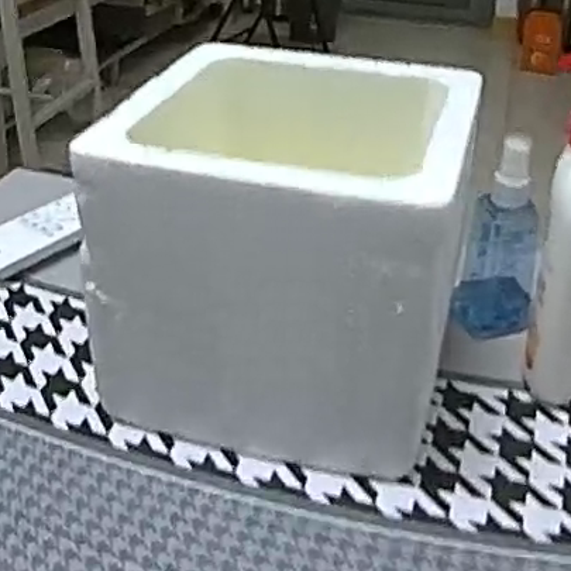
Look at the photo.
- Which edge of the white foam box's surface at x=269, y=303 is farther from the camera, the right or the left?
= The left edge.
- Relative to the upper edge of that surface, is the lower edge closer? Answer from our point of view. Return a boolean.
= False
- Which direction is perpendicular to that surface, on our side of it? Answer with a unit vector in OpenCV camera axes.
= (-0.28, 0.51, -0.81)
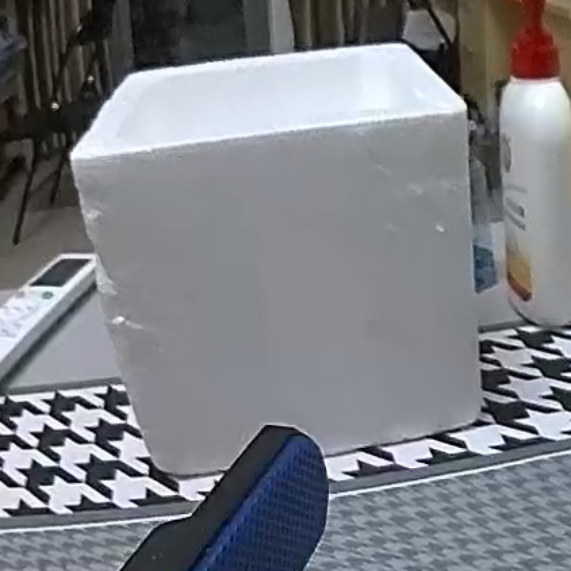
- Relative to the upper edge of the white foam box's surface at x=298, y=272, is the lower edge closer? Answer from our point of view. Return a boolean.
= False
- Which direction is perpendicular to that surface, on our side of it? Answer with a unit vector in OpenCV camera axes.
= (0.04, 0.42, -0.91)
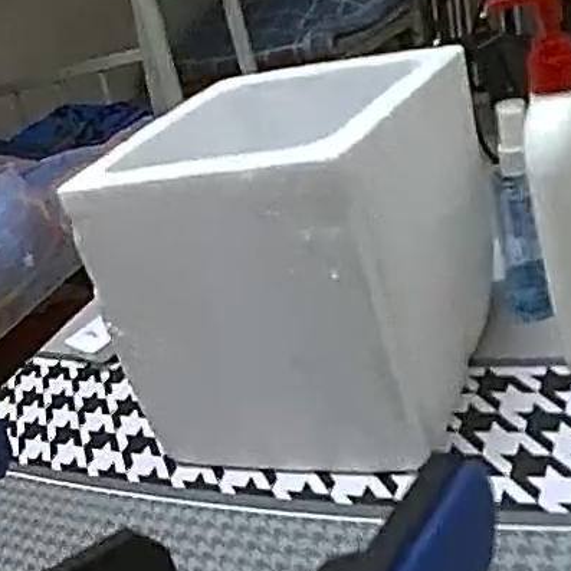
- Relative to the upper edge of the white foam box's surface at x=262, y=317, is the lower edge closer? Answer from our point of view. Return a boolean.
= False
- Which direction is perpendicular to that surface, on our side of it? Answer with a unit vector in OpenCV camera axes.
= (-0.43, 0.48, -0.76)
